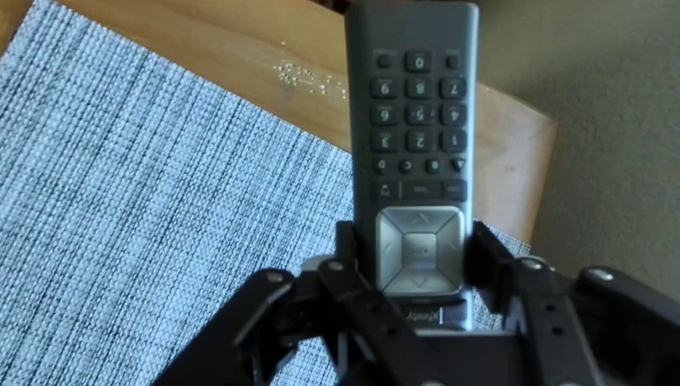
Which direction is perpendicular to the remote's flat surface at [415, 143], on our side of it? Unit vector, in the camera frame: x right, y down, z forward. x=0.01, y=0.05, z=-1.00
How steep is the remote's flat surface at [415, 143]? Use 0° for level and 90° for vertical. 18 deg.
